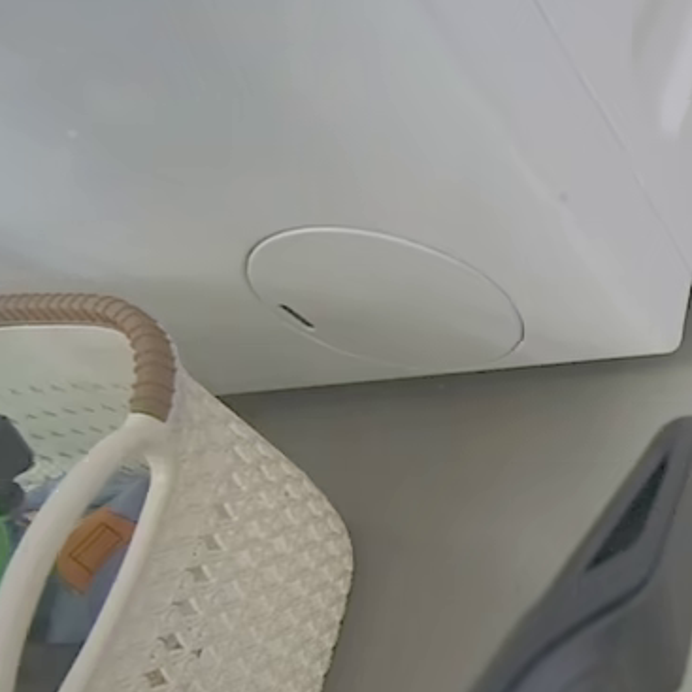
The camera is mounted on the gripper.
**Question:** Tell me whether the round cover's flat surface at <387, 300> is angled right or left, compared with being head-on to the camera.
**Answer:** left

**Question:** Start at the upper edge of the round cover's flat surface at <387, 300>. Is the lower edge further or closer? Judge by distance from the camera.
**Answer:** further

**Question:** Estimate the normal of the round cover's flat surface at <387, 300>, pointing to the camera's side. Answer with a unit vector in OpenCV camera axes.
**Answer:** (-0.26, 0.86, -0.44)

